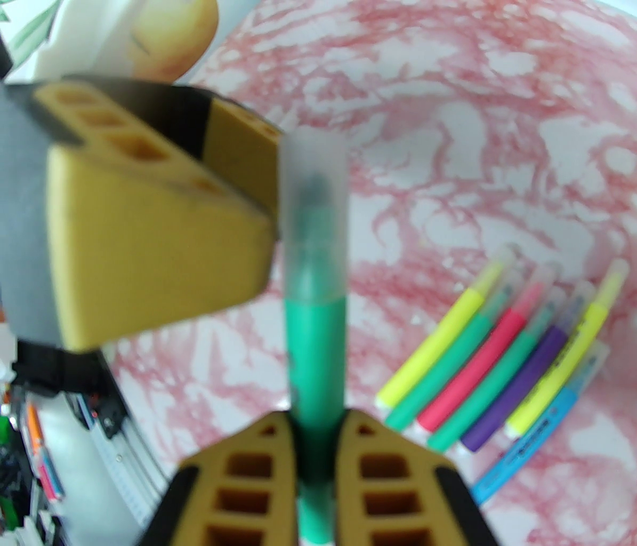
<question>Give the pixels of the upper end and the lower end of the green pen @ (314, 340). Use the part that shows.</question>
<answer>(313, 127) and (317, 544)</answer>
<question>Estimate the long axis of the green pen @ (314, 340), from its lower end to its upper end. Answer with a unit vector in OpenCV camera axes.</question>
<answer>[0.00, -0.98, -0.21]</answer>
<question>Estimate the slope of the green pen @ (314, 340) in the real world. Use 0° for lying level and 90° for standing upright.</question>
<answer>26°</answer>
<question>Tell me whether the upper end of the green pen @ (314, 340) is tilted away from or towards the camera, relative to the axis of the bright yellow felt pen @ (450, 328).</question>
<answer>Towards</answer>
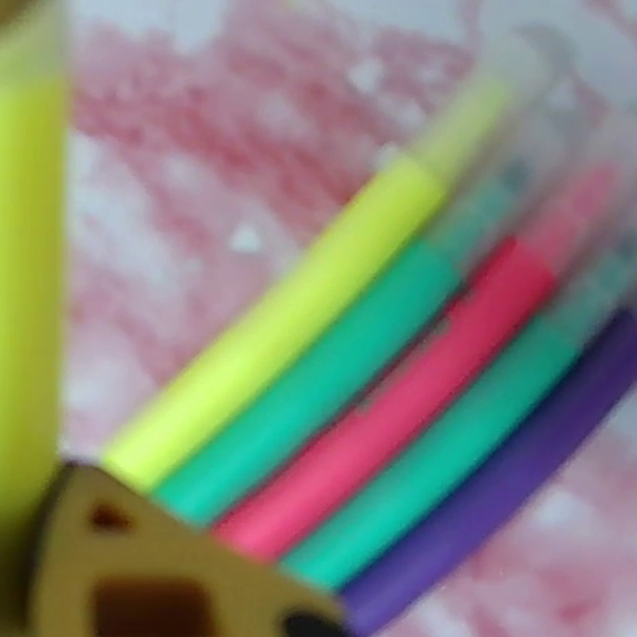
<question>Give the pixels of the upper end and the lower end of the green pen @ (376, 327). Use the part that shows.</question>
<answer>(558, 119) and (170, 515)</answer>
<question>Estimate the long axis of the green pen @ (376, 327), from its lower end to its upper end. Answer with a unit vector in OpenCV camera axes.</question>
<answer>[0.71, -0.70, -0.07]</answer>
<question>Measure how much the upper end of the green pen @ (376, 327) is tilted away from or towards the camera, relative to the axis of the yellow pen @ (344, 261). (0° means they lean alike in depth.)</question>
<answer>Towards by 2°</answer>
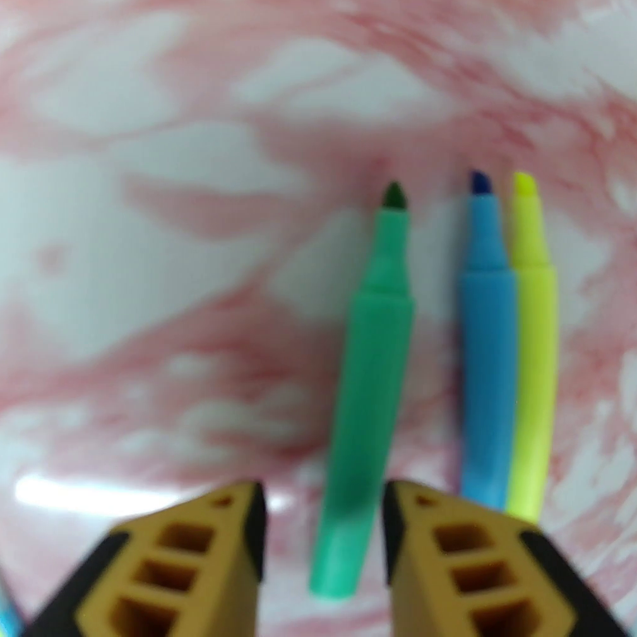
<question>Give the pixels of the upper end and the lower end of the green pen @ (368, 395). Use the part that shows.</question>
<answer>(396, 182) and (331, 598)</answer>
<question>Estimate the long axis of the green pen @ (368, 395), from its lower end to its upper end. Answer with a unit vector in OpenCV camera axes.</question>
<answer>[0.12, -0.99, -0.09]</answer>
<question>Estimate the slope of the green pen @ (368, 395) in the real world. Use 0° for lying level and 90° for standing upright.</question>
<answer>3°</answer>
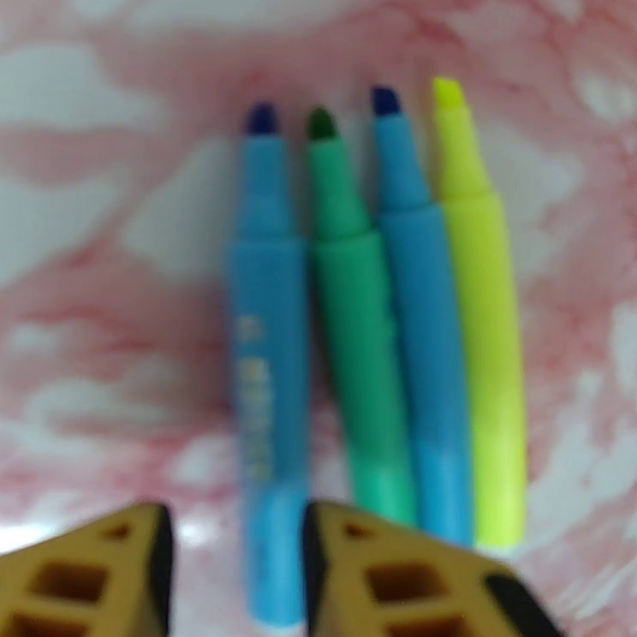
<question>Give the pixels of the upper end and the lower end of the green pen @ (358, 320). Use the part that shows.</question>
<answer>(316, 109) and (388, 529)</answer>
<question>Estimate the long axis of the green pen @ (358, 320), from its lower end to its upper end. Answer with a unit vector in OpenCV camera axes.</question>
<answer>[-0.18, -0.96, -0.20]</answer>
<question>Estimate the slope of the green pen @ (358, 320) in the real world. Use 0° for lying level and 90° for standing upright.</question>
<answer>4°</answer>
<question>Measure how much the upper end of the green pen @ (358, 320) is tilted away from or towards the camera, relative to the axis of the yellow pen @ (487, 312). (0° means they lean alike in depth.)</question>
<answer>Away by 1°</answer>
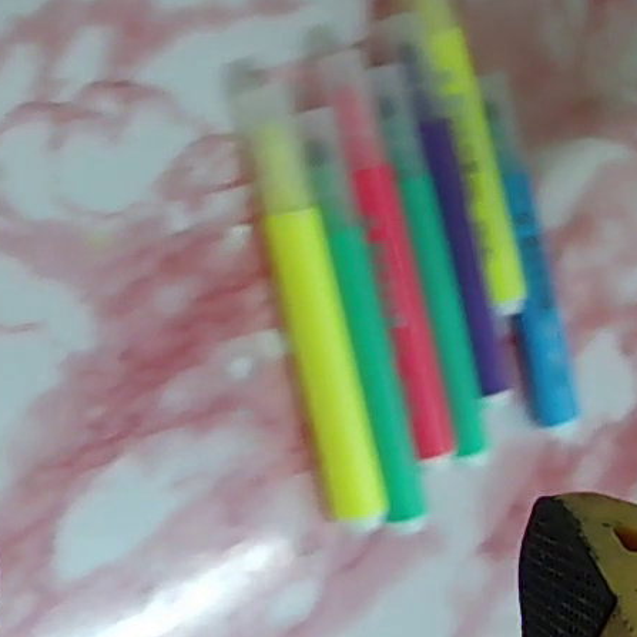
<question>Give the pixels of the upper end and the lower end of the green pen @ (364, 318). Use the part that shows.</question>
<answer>(314, 109) and (411, 524)</answer>
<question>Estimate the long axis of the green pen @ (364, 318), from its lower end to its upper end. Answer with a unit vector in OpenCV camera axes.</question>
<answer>[-0.23, -0.96, -0.15]</answer>
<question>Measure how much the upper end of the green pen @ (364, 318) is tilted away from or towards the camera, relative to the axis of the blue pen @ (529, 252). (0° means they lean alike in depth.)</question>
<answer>0°</answer>
